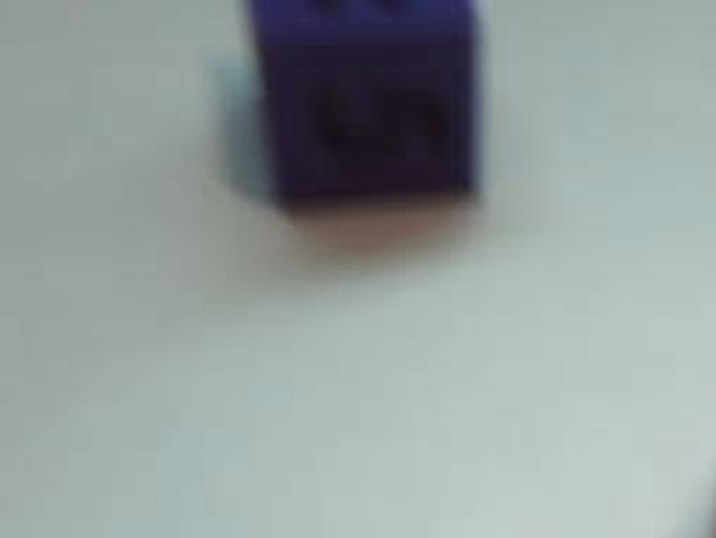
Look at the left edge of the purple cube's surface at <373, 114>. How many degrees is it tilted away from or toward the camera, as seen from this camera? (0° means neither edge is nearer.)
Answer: toward by 10 deg
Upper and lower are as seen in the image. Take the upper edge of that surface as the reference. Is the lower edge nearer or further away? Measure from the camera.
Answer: further away
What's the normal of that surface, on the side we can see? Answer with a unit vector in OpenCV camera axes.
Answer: x=0.13, y=0.69, z=-0.71
